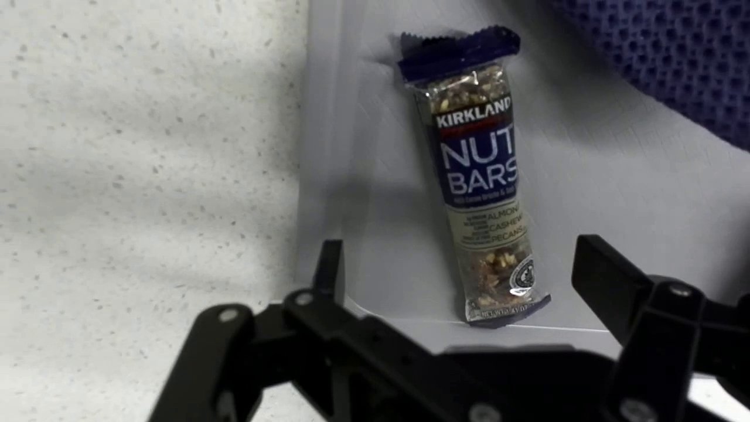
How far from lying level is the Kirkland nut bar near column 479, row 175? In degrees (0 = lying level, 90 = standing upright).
1 deg
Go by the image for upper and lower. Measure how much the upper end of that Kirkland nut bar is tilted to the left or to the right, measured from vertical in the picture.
Left by 11 deg
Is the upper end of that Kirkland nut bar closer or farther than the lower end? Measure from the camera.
Closer
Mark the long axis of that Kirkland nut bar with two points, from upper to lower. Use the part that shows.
column 450, row 22 and column 507, row 325
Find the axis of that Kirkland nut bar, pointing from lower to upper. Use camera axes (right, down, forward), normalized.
[-0.28, -0.84, -0.46]
